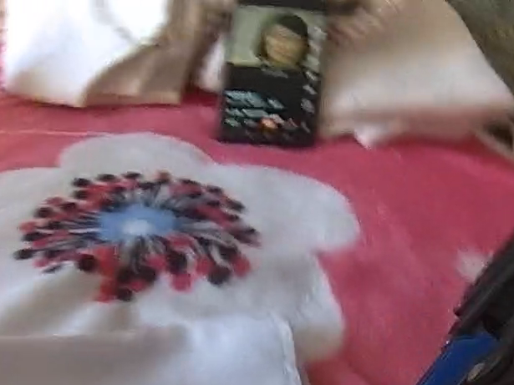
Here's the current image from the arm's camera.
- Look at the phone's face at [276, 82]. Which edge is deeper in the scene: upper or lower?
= the upper edge
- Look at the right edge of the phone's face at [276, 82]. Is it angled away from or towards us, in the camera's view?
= away from us
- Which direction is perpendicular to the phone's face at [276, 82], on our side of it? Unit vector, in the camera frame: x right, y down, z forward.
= [0.17, -0.12, -0.98]
